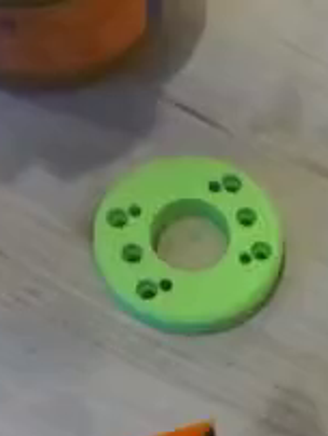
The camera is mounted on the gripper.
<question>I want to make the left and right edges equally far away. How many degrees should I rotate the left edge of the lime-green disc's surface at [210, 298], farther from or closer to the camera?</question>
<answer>0 degrees</answer>
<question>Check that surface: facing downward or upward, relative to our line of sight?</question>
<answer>Up</answer>
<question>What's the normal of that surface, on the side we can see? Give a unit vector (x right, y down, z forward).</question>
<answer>x=-0.05, y=-0.42, z=-0.91</answer>
